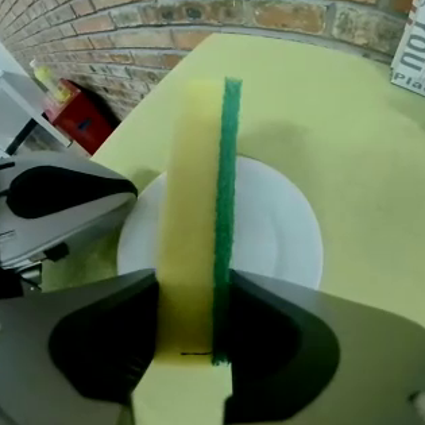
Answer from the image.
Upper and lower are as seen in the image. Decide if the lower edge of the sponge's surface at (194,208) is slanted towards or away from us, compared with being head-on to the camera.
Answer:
towards
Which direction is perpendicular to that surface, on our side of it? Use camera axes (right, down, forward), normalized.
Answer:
x=0.06, y=-0.24, z=-0.97
